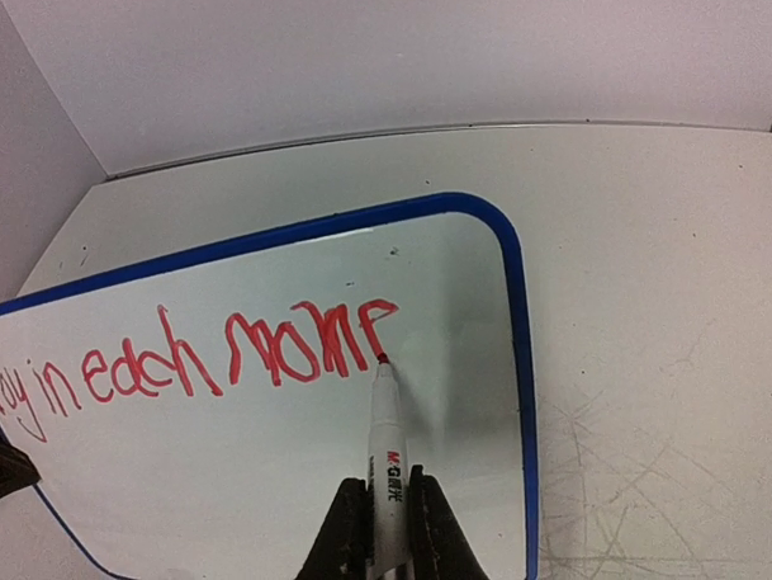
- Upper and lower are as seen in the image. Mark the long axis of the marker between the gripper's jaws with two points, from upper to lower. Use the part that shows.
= (385, 354) and (392, 579)
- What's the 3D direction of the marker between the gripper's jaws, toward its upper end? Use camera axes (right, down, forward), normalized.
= x=-0.01, y=-0.29, z=0.96
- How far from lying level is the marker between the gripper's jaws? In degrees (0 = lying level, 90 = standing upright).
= 34°
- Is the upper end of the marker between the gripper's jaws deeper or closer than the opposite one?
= deeper
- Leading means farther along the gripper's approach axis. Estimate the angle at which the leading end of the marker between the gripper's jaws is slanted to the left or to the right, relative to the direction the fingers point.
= 1° left
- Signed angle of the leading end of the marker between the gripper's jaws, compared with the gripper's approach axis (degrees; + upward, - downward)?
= -11
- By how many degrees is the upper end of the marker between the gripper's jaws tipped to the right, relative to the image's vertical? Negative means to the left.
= -2
